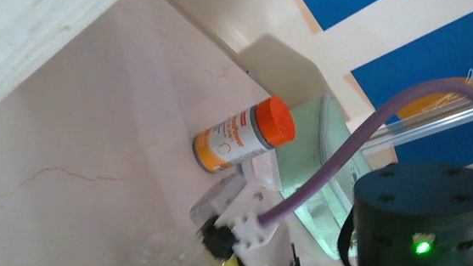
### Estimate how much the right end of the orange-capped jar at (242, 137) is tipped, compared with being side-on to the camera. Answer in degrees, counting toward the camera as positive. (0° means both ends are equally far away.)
26

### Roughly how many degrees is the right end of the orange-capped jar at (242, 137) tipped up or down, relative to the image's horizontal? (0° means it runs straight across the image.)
25° up.

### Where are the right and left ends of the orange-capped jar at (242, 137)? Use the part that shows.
(291, 115) and (196, 159)

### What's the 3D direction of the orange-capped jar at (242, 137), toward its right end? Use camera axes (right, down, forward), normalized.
[0.81, -0.38, -0.44]

